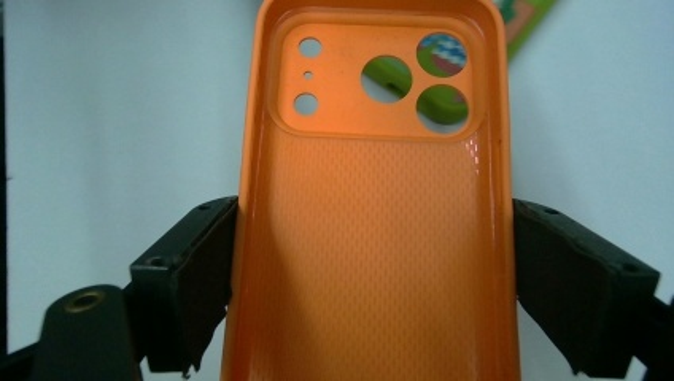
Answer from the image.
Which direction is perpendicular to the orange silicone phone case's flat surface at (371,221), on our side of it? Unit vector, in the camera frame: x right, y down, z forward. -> x=-0.01, y=-0.21, z=-0.98
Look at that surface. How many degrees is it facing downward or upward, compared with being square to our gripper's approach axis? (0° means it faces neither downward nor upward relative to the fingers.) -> up by 29°
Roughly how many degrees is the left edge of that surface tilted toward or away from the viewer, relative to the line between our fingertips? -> away by 1°
